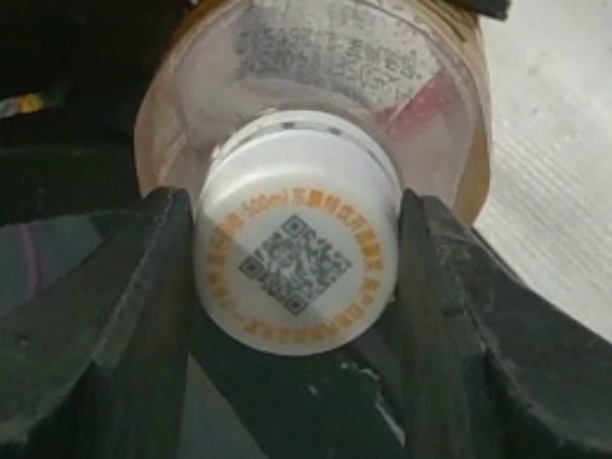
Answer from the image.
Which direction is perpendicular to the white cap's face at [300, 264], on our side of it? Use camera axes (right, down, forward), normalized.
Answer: [-0.03, 0.45, -0.89]
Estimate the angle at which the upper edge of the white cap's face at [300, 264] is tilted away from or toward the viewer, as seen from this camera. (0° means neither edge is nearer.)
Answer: toward by 29 degrees
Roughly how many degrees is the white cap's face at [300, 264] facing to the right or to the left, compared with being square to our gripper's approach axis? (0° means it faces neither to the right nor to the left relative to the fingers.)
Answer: left by 2 degrees
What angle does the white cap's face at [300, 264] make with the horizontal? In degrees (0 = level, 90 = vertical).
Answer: 34 degrees
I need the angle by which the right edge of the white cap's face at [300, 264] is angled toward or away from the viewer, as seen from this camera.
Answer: toward by 2 degrees
